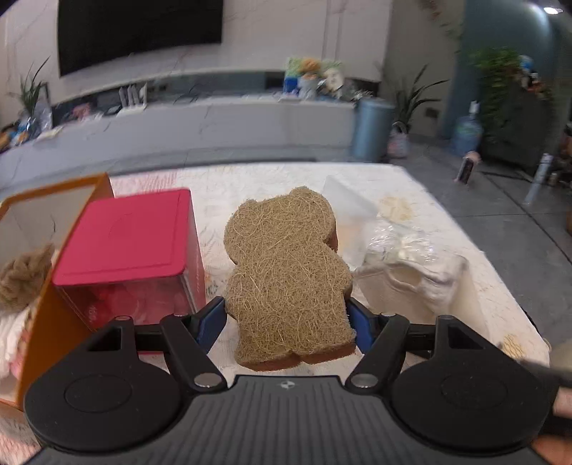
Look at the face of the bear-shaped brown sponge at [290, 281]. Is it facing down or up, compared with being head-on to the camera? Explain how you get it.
Normal (right, down, forward): x=-0.13, y=-0.56, z=-0.82
Result: Up.
